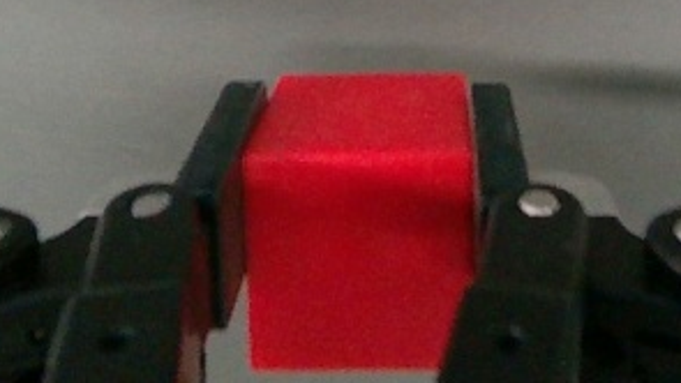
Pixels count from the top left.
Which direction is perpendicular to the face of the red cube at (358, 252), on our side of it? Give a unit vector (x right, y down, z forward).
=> x=-0.12, y=0.47, z=-0.88
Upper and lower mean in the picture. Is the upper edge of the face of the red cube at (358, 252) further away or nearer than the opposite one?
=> Nearer.
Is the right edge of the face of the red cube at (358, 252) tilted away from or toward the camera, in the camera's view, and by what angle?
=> 6 degrees toward.
